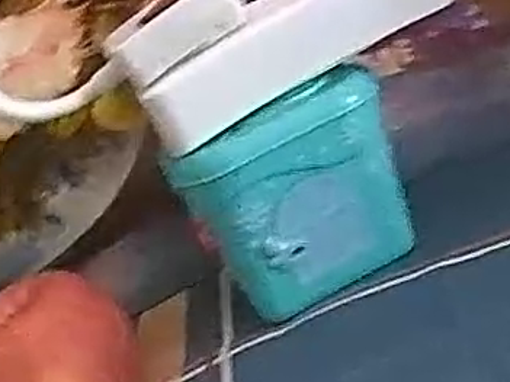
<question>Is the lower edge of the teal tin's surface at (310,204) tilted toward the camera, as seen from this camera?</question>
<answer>No</answer>
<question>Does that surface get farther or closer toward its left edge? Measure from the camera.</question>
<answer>Closer</answer>
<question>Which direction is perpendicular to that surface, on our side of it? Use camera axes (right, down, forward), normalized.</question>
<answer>(0.24, 0.30, -0.92)</answer>
